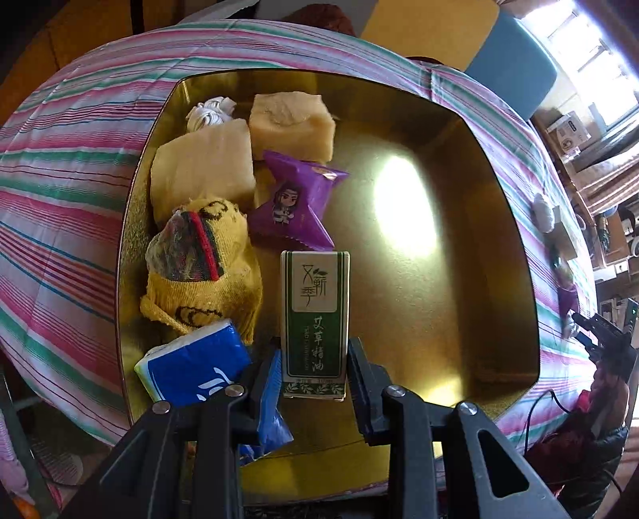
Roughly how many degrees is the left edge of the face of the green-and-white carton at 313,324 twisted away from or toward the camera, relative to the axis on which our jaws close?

3° away from the camera

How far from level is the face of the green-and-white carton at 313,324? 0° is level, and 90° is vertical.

20°

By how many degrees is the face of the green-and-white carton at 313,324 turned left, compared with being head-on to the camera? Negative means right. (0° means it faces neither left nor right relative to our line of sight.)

2

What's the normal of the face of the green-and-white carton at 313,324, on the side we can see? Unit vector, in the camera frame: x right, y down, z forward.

[-0.02, -0.08, -1.00]

